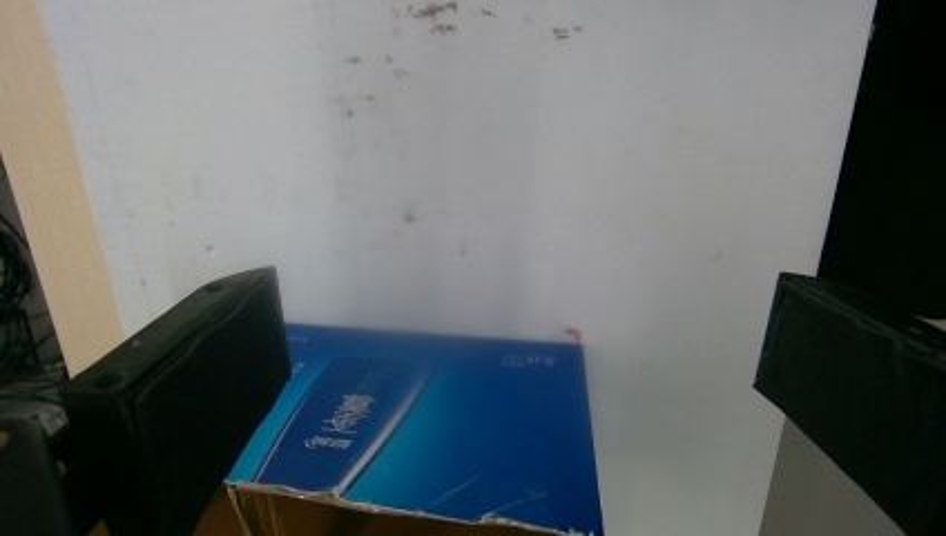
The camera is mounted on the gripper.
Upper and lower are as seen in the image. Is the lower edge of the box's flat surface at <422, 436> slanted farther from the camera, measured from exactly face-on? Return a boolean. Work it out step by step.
Normal (right, down, forward): [0.01, -0.95, -0.30]
Result: false
